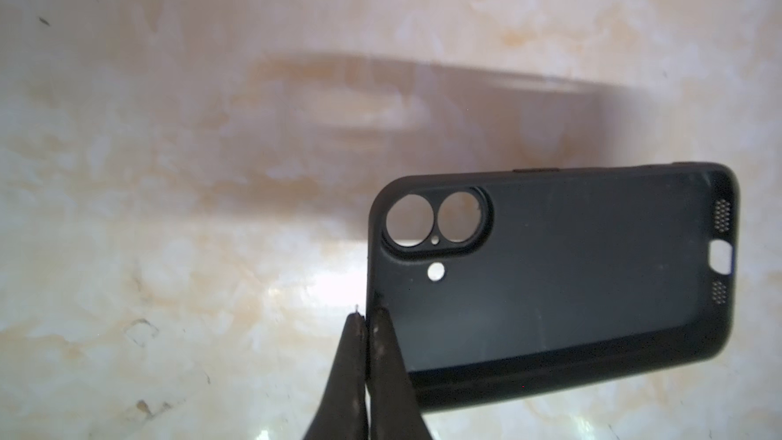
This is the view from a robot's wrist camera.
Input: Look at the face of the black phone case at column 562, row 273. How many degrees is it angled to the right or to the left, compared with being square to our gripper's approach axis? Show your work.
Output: Normal (right, down, forward): x=0.28, y=0.28, z=-0.92
Fingers: x=-0.09, y=-0.60, z=0.80
Result: right by 11 deg
